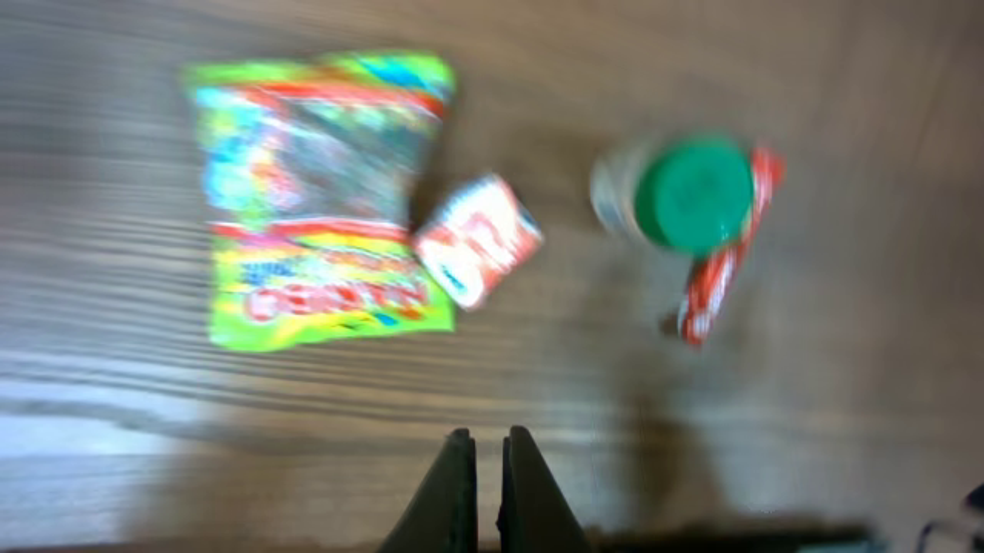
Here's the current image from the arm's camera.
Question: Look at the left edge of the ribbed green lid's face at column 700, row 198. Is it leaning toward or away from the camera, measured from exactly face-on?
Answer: toward the camera

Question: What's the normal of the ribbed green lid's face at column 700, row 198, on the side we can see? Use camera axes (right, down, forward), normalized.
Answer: (0.27, 0.18, -0.95)

